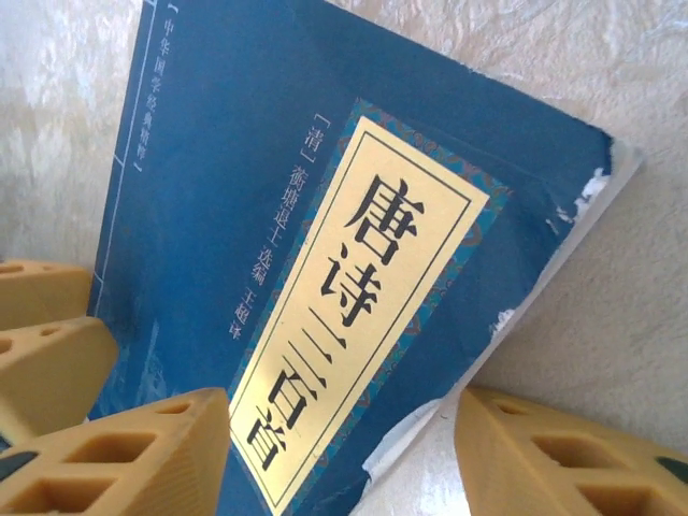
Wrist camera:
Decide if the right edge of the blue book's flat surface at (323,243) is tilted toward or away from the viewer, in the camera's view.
Toward.

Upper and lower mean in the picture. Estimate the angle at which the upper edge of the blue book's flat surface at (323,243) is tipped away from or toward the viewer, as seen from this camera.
Toward by 4°.

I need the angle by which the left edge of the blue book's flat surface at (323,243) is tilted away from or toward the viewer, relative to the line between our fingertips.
Away by 39°.

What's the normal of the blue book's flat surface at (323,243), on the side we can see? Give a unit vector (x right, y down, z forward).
[-0.63, 0.08, -0.77]

